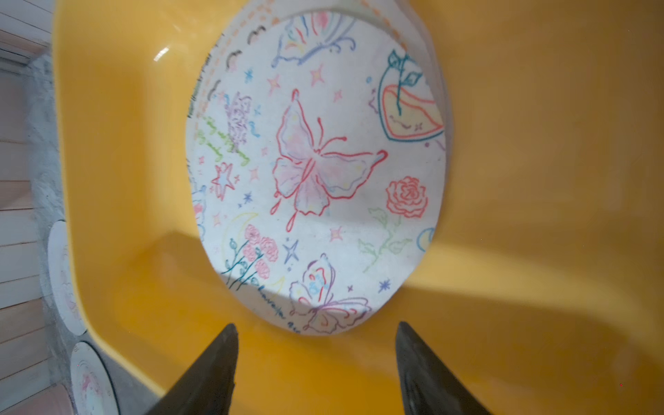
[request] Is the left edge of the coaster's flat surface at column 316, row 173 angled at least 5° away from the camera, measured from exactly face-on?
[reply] Yes.
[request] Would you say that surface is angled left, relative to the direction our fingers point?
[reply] Yes.
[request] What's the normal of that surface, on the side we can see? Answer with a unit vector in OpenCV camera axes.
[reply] x=-0.40, y=0.09, z=-0.91
